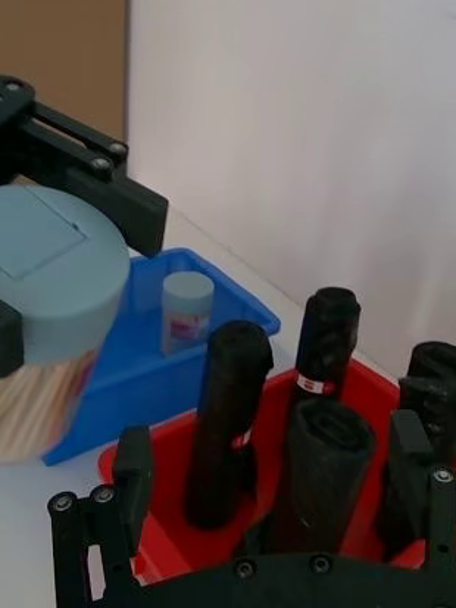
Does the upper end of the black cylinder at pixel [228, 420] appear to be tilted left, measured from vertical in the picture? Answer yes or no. No
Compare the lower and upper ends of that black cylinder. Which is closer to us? The upper end
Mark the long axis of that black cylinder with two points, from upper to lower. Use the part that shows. [242, 321] and [212, 529]
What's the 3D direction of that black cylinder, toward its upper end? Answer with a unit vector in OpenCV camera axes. (0.10, -0.84, -0.54)
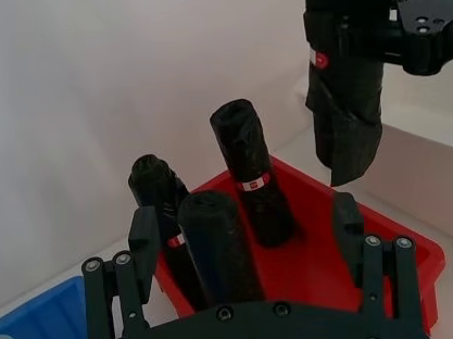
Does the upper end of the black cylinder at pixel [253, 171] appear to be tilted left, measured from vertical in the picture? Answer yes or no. Yes
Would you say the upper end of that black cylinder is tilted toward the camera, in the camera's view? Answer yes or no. Yes
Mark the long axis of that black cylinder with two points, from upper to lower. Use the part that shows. [229, 102] and [278, 245]
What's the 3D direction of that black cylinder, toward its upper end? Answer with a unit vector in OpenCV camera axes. (-0.30, -0.78, -0.55)
